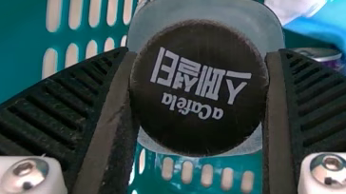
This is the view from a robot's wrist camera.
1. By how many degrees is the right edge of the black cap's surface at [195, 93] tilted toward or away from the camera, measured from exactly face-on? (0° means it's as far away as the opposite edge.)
Toward by 4 degrees.
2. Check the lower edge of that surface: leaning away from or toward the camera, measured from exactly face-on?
Away.
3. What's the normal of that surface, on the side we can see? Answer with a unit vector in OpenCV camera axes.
x=-0.13, y=0.15, z=-0.98
